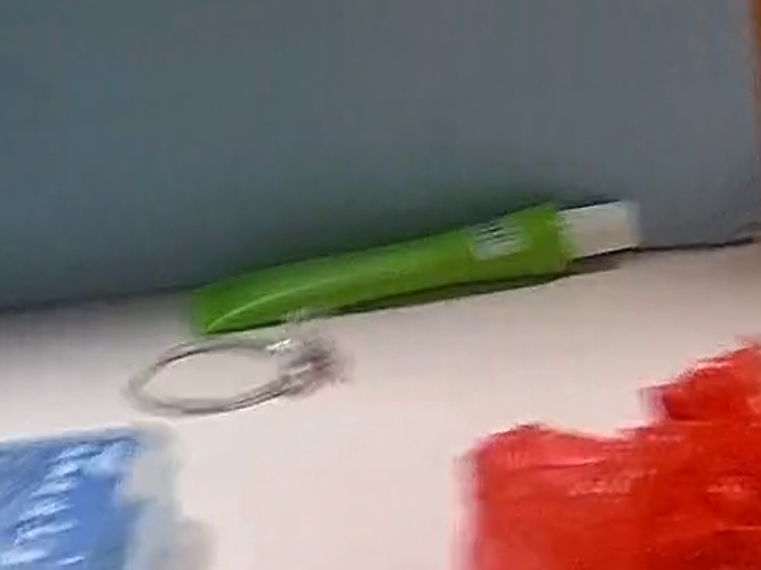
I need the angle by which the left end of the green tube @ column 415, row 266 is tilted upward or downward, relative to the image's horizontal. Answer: Downward by 11°
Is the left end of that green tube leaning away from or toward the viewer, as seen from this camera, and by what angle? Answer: Toward the viewer by 4°
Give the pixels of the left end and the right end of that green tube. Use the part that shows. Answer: column 191, row 314 and column 637, row 224
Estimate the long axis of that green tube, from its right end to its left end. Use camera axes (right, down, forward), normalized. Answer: [-0.98, 0.21, -0.04]
